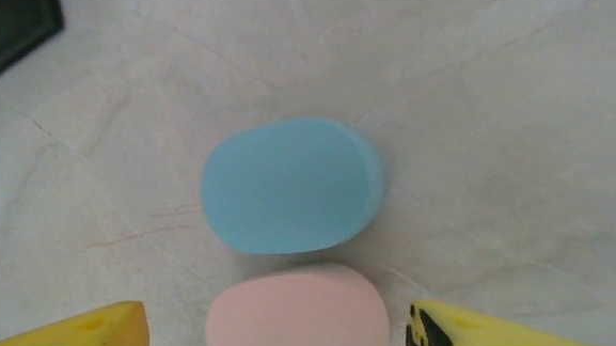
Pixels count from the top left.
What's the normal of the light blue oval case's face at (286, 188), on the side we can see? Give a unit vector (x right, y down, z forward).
(-0.39, 0.01, -0.92)
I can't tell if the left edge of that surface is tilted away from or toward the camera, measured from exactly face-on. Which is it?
Away.
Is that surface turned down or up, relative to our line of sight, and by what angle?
Down by 3°.
